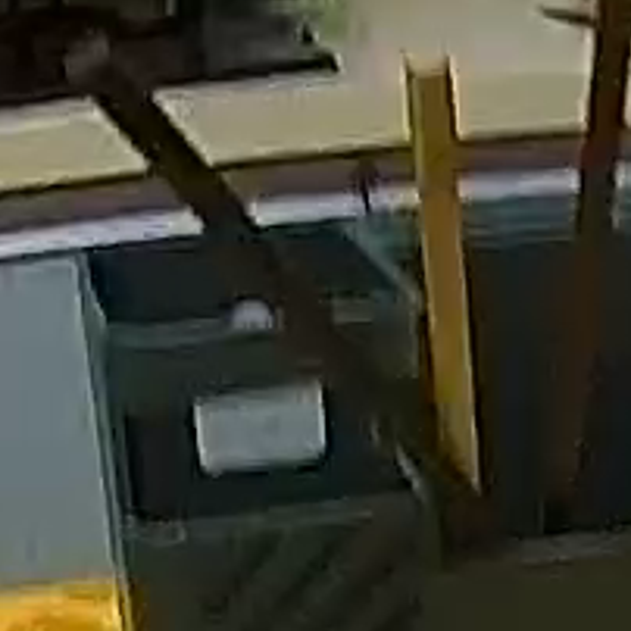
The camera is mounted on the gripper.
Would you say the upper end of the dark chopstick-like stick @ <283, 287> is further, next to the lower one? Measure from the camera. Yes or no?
No.
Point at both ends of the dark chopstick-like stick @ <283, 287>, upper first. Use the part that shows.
<77, 49> and <486, 529>
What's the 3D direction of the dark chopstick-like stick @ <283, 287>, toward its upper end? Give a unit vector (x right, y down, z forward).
(-0.52, -0.62, -0.58)
